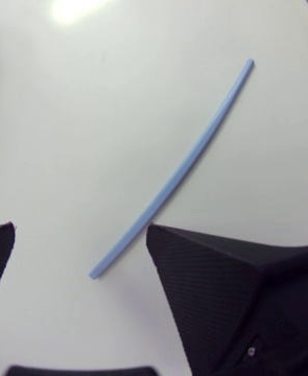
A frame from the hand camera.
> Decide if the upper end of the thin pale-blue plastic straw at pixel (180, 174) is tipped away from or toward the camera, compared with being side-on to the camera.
Toward
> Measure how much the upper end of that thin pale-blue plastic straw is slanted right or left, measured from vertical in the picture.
Right by 37°
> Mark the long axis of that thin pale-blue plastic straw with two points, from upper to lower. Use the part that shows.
(252, 60) and (91, 277)
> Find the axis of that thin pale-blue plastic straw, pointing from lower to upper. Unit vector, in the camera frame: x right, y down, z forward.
(0.59, -0.76, -0.28)
